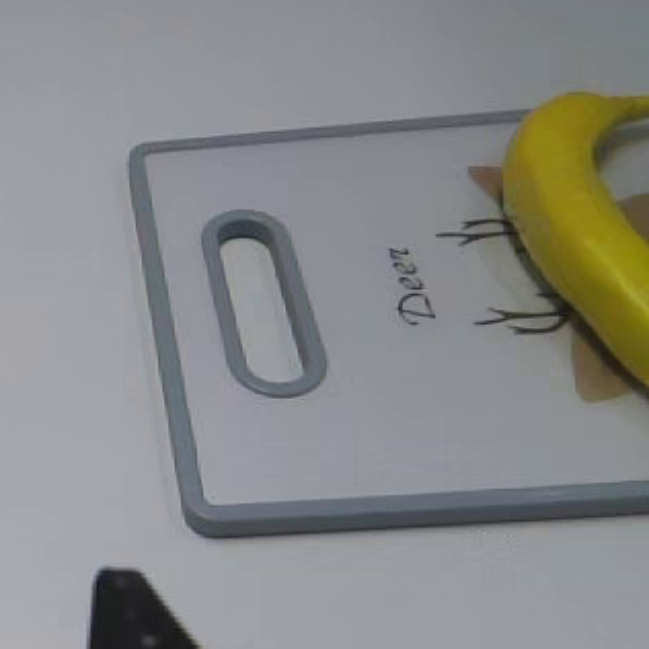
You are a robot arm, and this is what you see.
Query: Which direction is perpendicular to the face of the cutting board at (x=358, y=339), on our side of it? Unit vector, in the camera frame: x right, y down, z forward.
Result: (0.16, -0.67, -0.73)
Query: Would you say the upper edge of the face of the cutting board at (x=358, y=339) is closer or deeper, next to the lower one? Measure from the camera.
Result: deeper
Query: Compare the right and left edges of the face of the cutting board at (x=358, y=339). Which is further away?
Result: right
